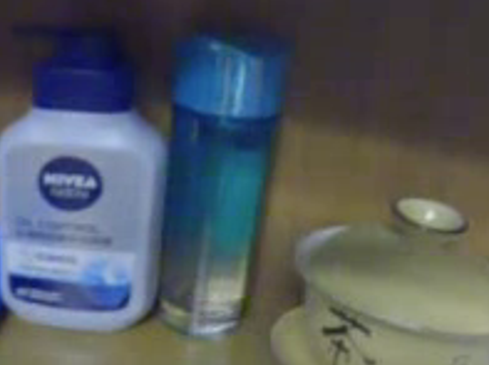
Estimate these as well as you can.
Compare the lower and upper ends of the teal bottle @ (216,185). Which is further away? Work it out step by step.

Ends: upper (231,38); lower (198,335)
Axis, lower to upper (right, down, forward): [0.12, -0.92, -0.38]
Result: the lower end

